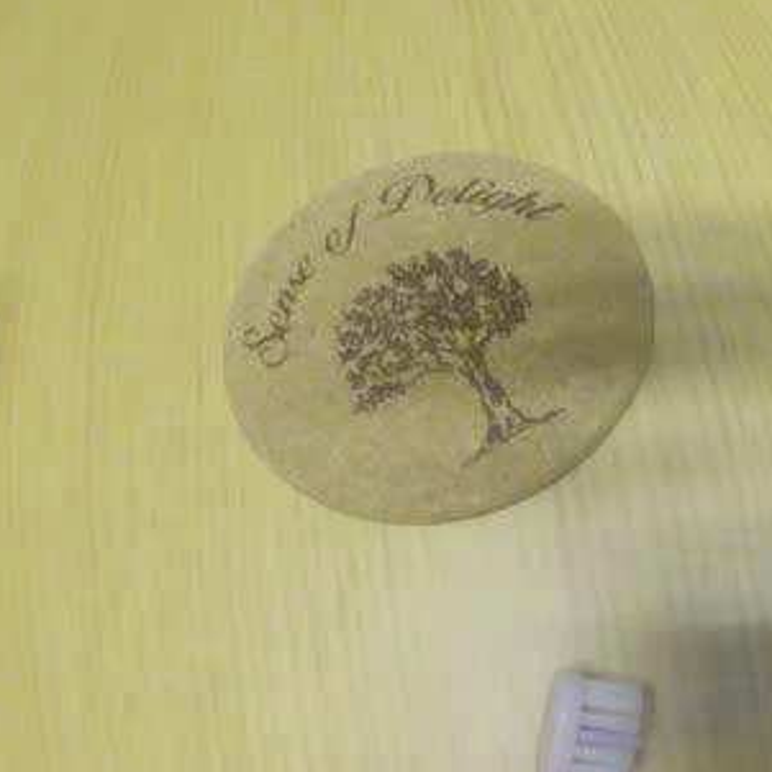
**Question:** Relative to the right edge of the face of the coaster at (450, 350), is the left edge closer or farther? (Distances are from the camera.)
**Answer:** Farther.

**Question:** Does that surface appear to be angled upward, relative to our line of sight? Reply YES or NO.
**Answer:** YES

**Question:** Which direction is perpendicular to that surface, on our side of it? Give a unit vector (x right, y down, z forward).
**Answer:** (-0.24, -0.41, -0.88)

